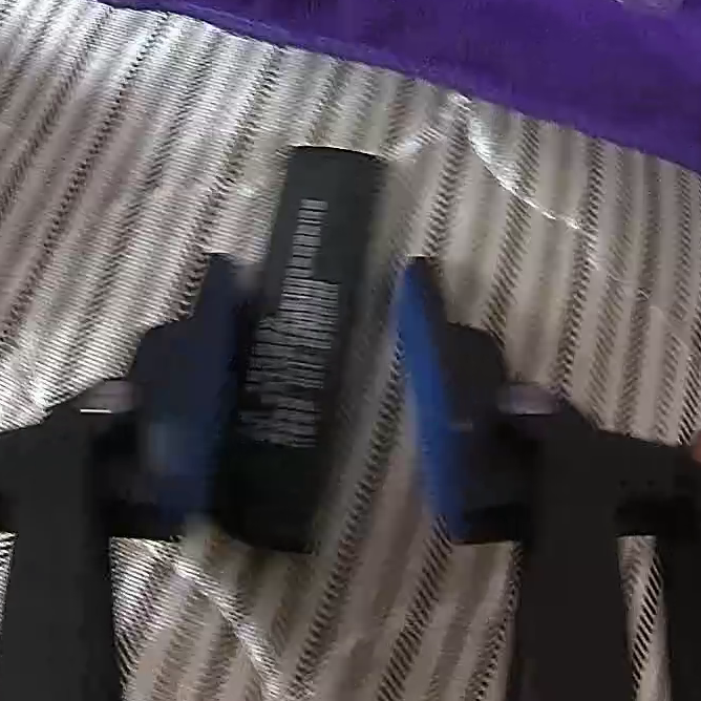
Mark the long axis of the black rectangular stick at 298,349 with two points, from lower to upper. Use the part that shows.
259,549 and 336,147
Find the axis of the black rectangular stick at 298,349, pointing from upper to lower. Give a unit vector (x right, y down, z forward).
(-0.16, 0.98, -0.14)
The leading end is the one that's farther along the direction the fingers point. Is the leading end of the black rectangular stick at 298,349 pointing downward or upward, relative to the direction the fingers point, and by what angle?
46° up
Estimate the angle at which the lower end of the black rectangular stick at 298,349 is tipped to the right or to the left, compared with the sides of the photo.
11° left
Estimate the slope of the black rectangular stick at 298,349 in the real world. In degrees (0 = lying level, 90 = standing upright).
2°
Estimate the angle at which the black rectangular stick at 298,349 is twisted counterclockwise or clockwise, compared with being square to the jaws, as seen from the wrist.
14° CW
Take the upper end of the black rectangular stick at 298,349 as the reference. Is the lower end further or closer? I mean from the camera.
closer
